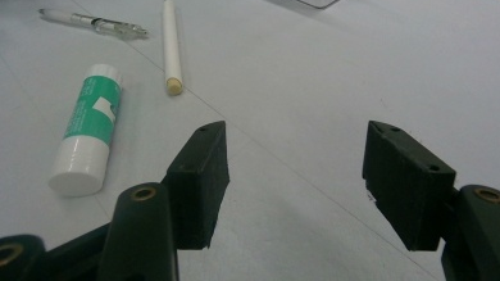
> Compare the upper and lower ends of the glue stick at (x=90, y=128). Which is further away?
Upper
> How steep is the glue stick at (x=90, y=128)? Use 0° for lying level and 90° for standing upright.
1°
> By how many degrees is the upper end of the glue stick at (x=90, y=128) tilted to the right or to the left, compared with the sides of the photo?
15° right
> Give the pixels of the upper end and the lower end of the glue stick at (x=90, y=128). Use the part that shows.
(x=107, y=65) and (x=72, y=196)
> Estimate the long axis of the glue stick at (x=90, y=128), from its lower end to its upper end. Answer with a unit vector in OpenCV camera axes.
(-0.15, -0.79, 0.60)
